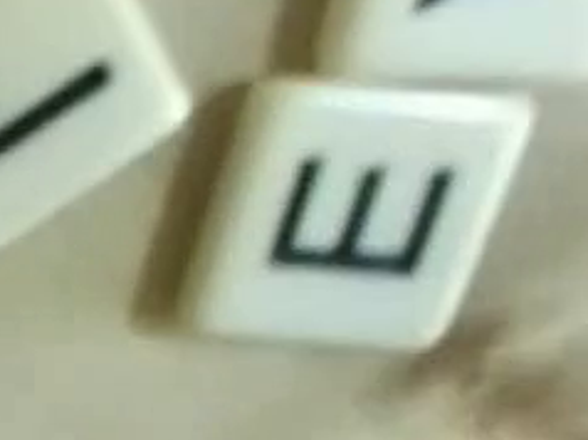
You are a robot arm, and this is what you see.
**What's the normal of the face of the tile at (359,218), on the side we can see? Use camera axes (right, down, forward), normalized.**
x=0.46, y=0.15, z=-0.87

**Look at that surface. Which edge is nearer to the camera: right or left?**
left

